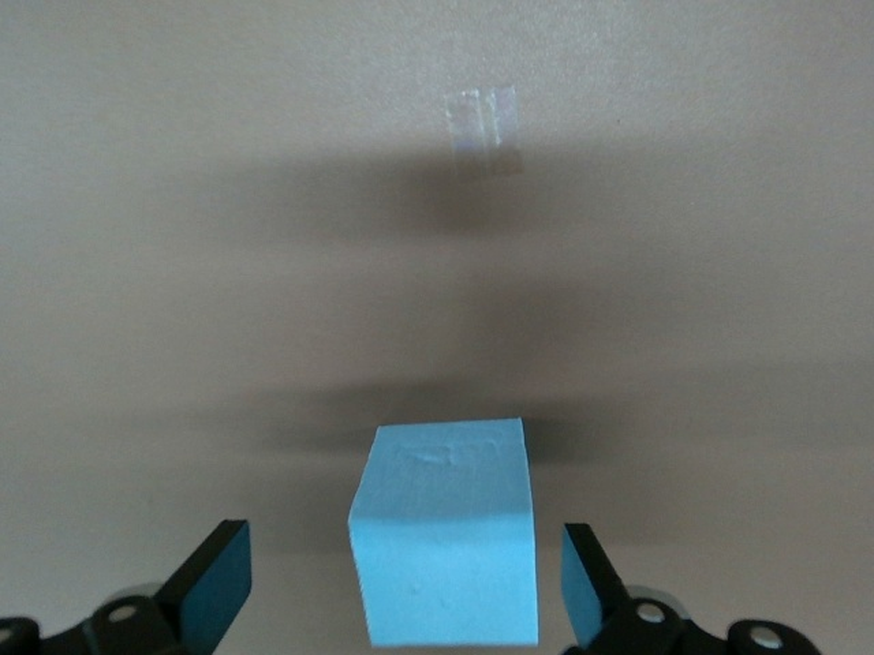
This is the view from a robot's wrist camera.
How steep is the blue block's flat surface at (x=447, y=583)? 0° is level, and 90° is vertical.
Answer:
2 degrees.
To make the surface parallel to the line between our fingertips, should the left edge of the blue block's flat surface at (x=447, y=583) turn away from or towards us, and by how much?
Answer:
Turn it towards us by 3 degrees.
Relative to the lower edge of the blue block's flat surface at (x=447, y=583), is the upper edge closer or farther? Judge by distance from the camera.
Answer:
Closer.
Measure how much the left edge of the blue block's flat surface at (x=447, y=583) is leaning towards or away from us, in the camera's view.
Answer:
Away by 3 degrees.
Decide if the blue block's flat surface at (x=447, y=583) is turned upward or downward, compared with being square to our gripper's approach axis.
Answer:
Down.
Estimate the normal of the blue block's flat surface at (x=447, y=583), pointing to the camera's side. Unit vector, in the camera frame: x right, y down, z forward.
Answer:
x=-0.05, y=0.32, z=-0.95
